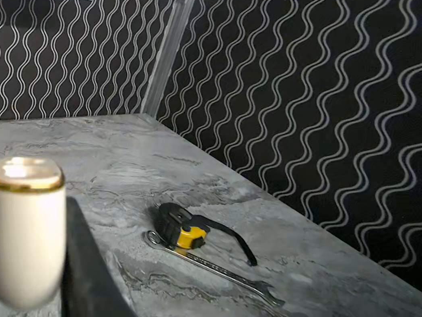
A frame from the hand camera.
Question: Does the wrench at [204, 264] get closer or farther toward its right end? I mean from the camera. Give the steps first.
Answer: Ends: right [284, 299]; left [143, 237]
Axis, left to right (right, down, forward): (0.88, 0.26, 0.40)
Result: Farther

